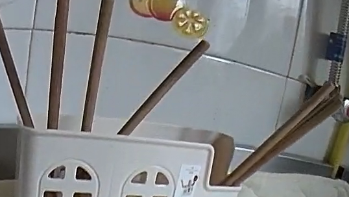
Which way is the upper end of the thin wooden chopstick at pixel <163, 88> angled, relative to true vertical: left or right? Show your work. Ends: upper <207, 42>; lower <121, 136>
Axis, lower to upper (right, down, forward): [0.66, -0.74, -0.13]
Up: [0.19, -0.98, -0.09]
Result: Right
